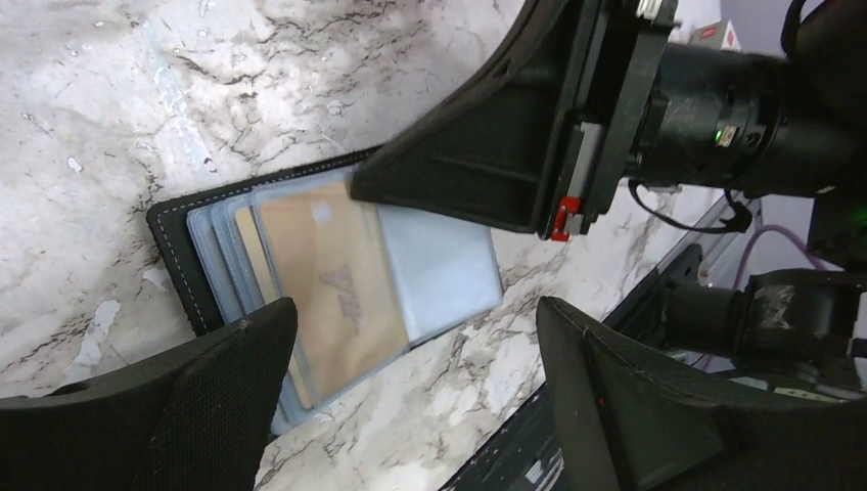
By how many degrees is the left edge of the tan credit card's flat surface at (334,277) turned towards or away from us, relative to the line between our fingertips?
Towards us by 45 deg
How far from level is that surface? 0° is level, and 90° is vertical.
5 deg
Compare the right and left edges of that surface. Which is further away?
The right edge
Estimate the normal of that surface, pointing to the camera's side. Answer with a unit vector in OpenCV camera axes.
(0.71, 0.02, -0.71)
